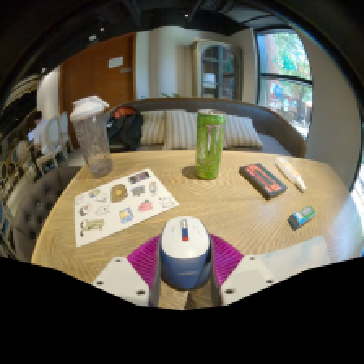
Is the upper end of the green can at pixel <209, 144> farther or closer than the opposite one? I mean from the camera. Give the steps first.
Ends: upper <212, 109>; lower <206, 178>
Axis, lower to upper (right, down, forward): x=-0.01, y=-0.80, z=-0.60
Result: closer

